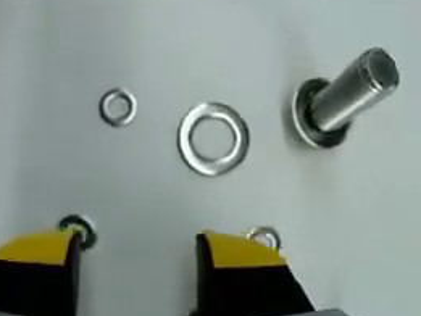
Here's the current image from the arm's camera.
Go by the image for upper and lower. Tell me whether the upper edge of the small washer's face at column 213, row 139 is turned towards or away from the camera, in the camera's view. away
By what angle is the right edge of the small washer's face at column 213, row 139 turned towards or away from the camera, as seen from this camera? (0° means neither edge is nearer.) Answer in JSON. {"direction": "away", "degrees": 10}
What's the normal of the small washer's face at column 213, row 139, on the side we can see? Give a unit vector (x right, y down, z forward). x=0.17, y=-0.18, z=-0.97
